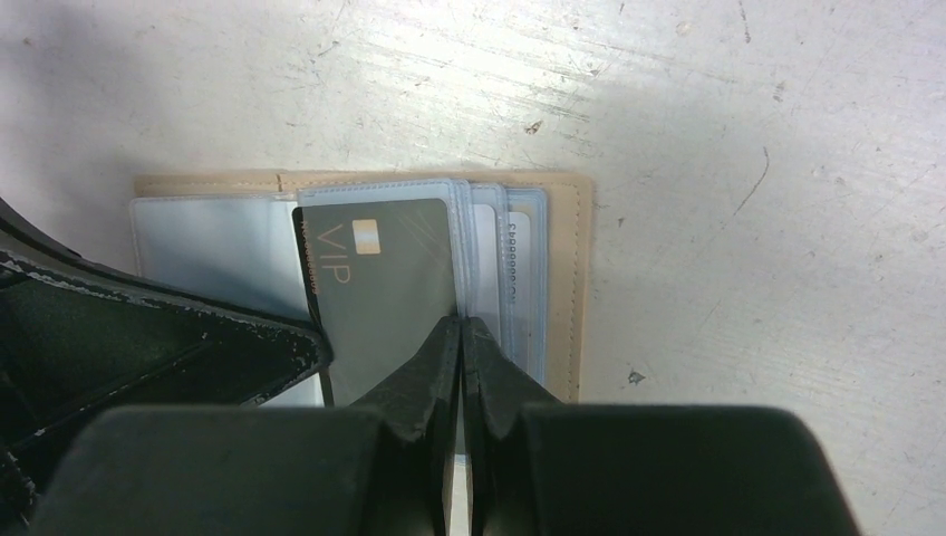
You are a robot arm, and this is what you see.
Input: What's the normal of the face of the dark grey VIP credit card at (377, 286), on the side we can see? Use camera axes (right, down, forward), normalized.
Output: (-0.23, 0.28, -0.93)
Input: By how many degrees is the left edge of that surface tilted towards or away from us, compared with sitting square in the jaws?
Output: 14° away
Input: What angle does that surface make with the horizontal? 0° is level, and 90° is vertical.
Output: 3°
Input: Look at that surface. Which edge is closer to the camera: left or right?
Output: right
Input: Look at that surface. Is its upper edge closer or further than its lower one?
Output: closer
